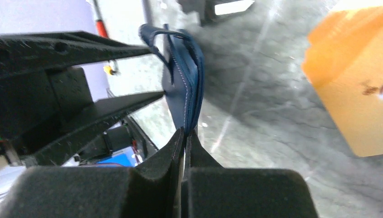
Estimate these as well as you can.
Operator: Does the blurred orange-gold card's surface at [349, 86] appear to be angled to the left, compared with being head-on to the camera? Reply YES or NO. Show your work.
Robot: Normal (right, down, forward): x=-0.85, y=0.26, z=-0.46
Result: YES
